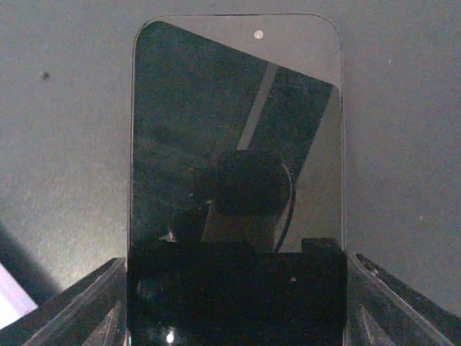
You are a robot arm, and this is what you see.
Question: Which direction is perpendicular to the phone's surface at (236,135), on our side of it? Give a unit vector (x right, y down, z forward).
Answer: (0.03, 0.01, -1.00)

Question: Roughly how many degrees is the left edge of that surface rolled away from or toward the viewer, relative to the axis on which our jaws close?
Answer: 3 degrees toward the viewer

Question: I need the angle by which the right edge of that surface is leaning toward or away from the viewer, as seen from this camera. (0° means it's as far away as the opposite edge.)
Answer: 3 degrees away from the viewer

